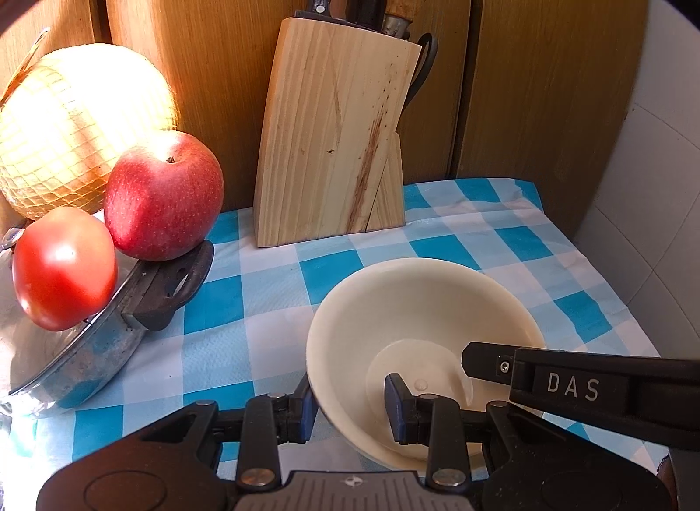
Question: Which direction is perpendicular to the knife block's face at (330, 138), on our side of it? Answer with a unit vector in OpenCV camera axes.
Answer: x=0.27, y=0.62, z=-0.73

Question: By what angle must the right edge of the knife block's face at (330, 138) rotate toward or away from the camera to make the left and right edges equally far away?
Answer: turn it 13° toward the camera

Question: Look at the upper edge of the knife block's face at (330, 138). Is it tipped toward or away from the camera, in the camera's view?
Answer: toward

